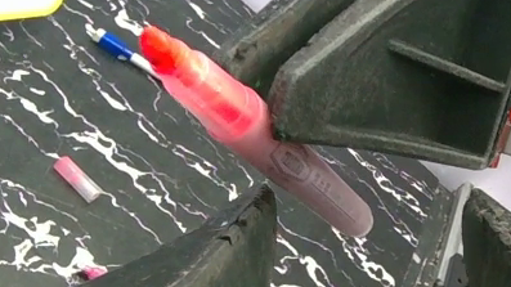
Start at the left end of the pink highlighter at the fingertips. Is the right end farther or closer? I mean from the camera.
farther
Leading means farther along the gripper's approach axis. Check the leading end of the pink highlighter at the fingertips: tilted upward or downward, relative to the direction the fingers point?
down
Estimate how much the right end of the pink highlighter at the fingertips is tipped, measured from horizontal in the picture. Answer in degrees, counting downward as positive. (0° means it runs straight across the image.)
40
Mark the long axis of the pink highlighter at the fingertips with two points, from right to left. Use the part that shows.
column 370, row 229 and column 137, row 36
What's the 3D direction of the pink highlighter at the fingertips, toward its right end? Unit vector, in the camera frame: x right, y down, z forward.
x=0.45, y=0.36, z=0.82
